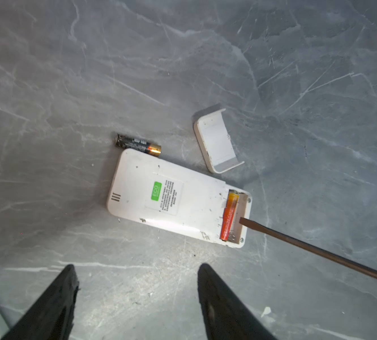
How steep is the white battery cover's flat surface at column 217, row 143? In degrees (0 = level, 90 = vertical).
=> 2°
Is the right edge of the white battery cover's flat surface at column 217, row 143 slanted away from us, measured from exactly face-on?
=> yes
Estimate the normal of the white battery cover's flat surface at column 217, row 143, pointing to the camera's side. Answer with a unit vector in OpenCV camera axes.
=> x=0.46, y=-0.04, z=-0.89
